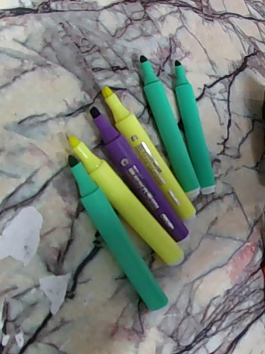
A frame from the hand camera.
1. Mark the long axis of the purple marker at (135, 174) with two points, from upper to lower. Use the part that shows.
(91, 108) and (182, 240)
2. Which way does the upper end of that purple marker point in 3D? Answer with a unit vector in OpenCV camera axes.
[-0.56, -0.78, -0.29]
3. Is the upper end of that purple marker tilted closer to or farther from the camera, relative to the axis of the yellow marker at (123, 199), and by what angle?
Farther by 5 degrees.
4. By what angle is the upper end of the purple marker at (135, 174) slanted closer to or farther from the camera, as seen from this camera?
Closer by 18 degrees.
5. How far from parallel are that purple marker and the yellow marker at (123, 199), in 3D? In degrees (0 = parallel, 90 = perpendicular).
7 degrees.
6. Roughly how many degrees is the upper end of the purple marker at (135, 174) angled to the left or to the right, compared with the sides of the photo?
Left by 35 degrees.
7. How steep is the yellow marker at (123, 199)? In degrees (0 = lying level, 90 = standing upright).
1 degree.
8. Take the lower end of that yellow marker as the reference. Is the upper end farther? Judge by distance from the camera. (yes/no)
No.
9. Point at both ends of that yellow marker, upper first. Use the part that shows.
(69, 136) and (180, 262)
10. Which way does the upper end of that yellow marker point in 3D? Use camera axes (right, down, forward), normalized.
[-0.60, -0.71, -0.38]
